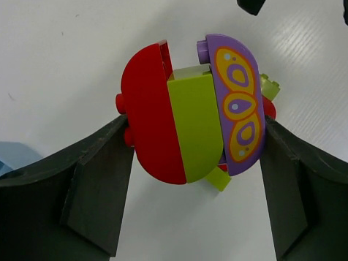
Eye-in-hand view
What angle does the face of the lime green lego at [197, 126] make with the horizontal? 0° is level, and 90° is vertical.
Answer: 26 degrees
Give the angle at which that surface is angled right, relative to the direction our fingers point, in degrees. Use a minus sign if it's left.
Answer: -1
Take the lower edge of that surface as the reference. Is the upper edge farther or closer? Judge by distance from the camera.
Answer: closer
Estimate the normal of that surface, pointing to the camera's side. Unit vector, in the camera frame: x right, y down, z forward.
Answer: (-0.13, 0.37, -0.92)
